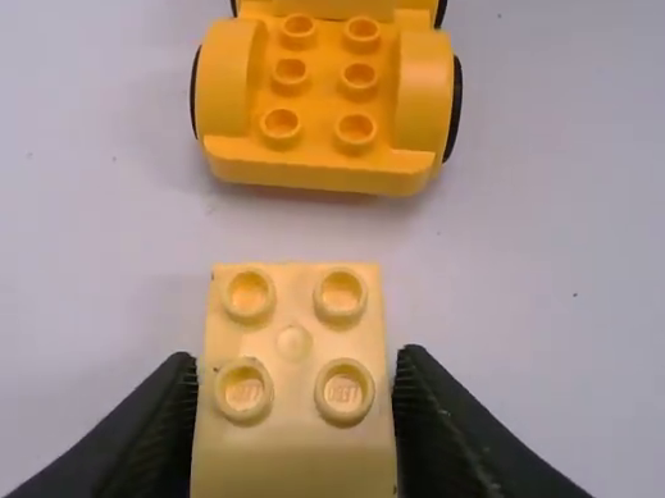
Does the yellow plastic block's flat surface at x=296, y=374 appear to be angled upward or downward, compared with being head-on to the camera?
Up.

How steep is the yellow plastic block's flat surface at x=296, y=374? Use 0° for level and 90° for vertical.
2°.

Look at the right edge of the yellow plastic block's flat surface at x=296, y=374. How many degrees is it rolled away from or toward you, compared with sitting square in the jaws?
Toward by 1°.

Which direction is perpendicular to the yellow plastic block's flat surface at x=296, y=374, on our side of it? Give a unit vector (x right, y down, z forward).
x=0.04, y=-0.40, z=-0.91

